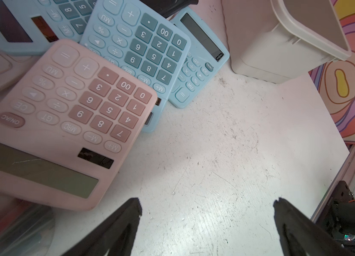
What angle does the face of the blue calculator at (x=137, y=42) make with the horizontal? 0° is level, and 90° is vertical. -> 27°.
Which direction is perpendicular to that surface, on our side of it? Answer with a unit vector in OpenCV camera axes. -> [0.09, 0.15, -0.98]
